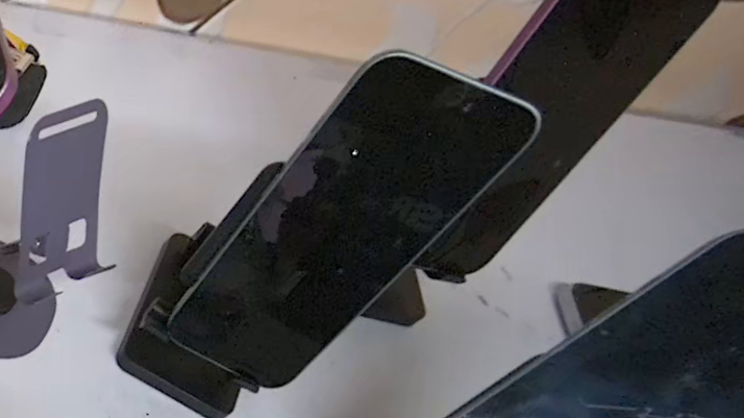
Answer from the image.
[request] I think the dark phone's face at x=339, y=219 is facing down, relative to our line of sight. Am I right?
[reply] Yep
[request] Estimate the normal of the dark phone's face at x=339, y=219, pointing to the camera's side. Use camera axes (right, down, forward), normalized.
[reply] (0.12, 0.36, -0.93)
